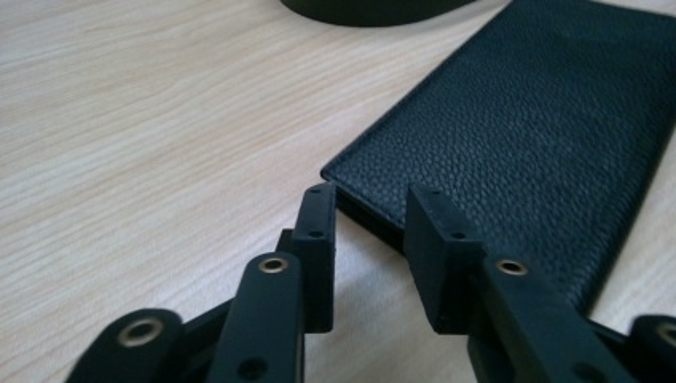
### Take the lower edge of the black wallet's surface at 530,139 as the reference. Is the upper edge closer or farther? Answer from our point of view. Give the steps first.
Normal (right, down, forward): x=-0.06, y=-0.57, z=-0.82
Result: farther

